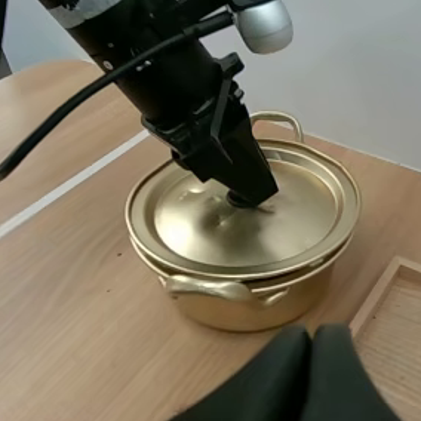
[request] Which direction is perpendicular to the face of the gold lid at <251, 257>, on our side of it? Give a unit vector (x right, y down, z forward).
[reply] x=-0.09, y=-0.77, z=-0.64
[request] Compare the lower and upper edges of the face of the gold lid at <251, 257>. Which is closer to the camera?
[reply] Lower.
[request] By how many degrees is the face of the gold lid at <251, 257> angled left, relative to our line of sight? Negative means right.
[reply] 5
